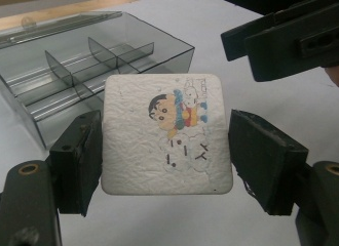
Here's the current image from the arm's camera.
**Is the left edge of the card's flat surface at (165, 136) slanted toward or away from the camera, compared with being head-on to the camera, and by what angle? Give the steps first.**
Normal (right, down, forward): x=0.11, y=-0.27, z=-0.96
Result: Toward by 5°

